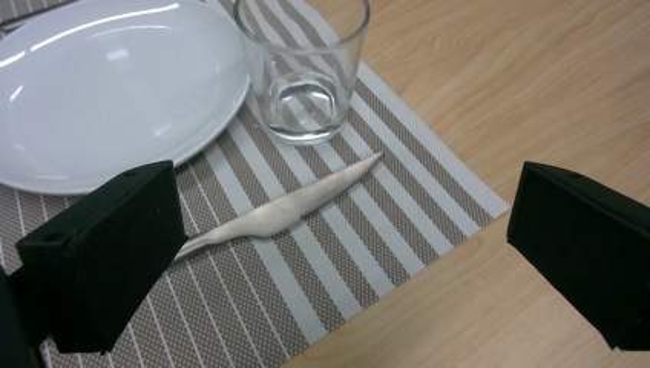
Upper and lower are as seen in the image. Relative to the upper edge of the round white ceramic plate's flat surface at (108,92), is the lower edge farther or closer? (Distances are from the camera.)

Closer

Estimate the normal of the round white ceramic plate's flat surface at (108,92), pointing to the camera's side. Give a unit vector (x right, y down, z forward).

[0.04, -0.49, -0.87]

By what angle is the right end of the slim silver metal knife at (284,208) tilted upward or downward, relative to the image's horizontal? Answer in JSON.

{"direction": "up", "degrees": 25}

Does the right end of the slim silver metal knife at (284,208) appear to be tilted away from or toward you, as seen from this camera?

Away

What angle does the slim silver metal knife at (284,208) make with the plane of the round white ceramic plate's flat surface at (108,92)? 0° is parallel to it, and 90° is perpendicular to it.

0°

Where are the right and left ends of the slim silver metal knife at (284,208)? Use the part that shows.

(386,161) and (173,260)

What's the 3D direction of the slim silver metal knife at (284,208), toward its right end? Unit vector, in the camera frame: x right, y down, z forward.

[0.88, -0.40, 0.27]

